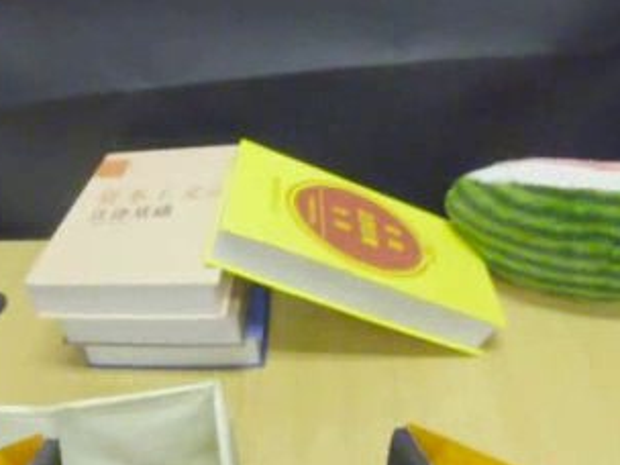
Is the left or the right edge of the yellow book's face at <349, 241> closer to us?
left
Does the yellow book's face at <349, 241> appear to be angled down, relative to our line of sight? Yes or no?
no
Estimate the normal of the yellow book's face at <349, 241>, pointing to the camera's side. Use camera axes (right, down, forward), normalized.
x=0.45, y=-0.74, z=-0.50
